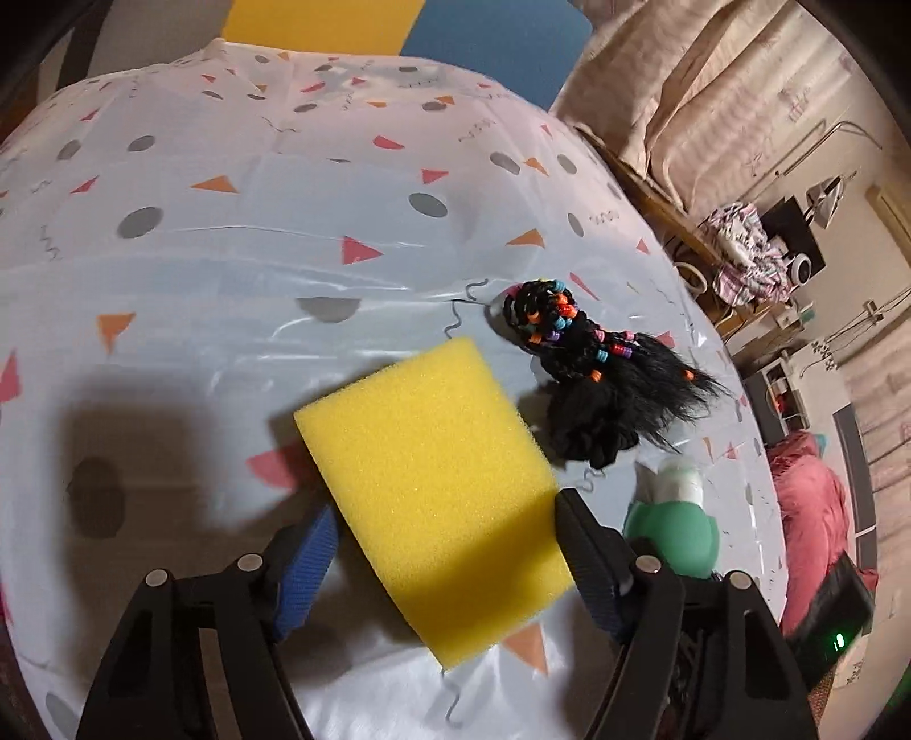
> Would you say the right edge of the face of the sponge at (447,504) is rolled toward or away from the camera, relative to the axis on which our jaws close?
Away
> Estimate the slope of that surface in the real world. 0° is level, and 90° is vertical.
19°
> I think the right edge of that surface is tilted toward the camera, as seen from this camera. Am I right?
No
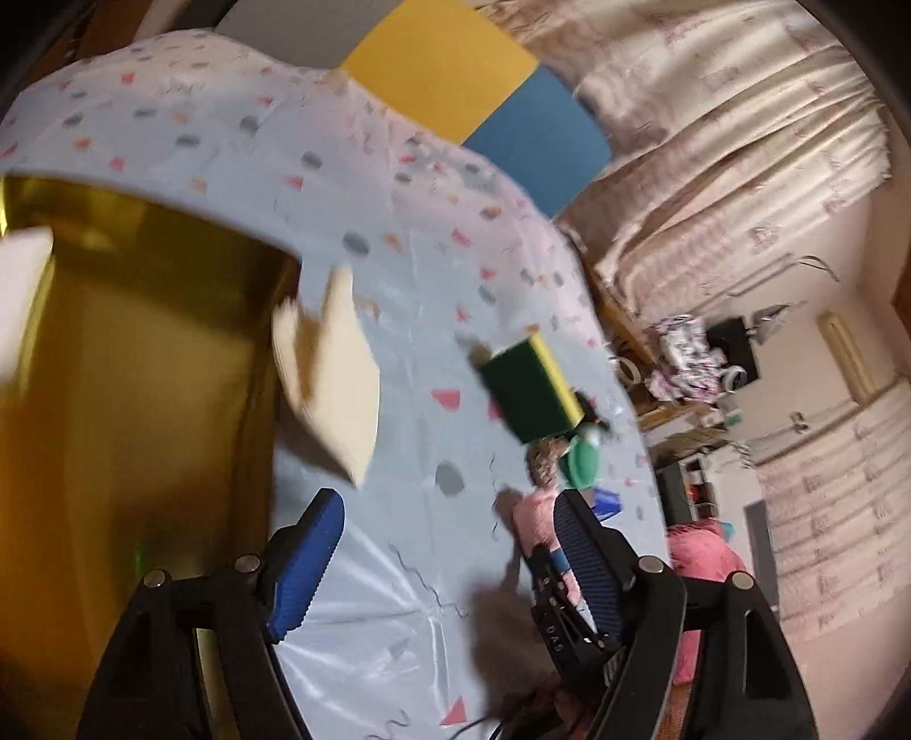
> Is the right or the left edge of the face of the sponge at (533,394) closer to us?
Right
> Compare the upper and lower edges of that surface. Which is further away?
Lower
